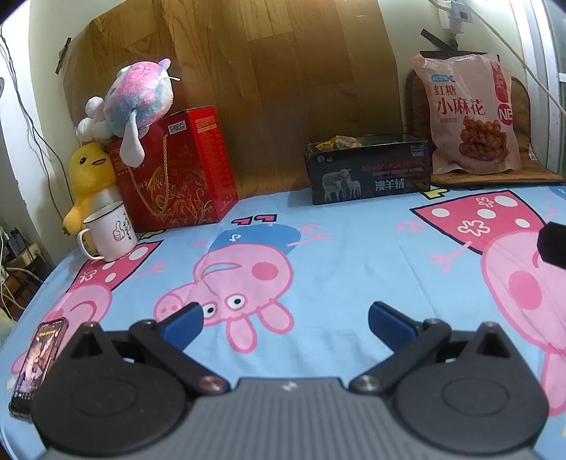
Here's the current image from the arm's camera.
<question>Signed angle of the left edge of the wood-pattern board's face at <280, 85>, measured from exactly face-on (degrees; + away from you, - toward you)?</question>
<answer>6</answer>
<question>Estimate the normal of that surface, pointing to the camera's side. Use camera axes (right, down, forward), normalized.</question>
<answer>(-0.10, 0.48, -0.87)</answer>
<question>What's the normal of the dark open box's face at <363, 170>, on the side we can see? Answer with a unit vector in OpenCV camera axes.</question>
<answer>(-0.09, 0.45, -0.89)</answer>
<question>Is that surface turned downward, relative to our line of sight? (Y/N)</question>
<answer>Y</answer>
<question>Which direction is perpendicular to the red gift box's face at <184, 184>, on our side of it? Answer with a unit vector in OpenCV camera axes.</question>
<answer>(-0.18, 0.47, -0.86)</answer>
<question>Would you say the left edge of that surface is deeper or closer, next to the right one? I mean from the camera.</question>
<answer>deeper</answer>
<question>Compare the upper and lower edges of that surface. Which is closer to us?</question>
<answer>the upper edge</answer>
